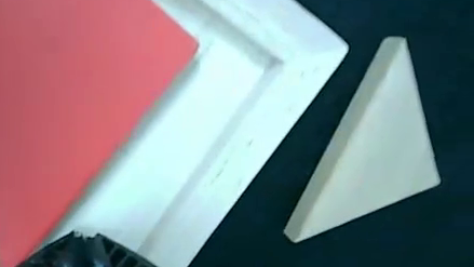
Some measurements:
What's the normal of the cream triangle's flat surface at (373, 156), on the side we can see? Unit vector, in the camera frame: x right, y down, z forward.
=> x=0.25, y=0.20, z=-0.95
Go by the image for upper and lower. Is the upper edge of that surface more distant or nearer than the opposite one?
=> Nearer.
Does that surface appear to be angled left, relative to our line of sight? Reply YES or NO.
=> NO
